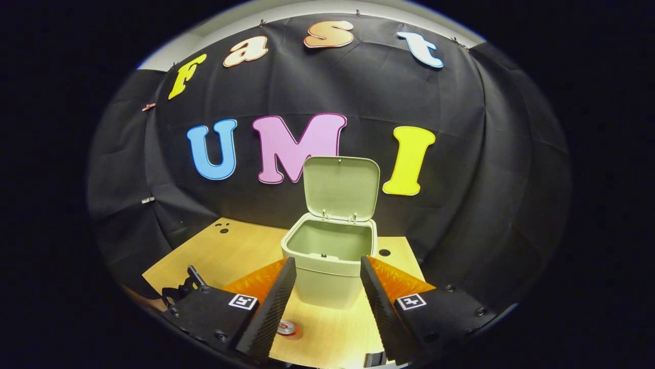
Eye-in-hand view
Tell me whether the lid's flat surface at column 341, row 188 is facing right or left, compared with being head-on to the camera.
Left.

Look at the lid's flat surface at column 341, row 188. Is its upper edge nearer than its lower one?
Yes.

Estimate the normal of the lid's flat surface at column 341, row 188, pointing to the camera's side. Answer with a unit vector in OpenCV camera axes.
[-0.28, 0.37, -0.89]

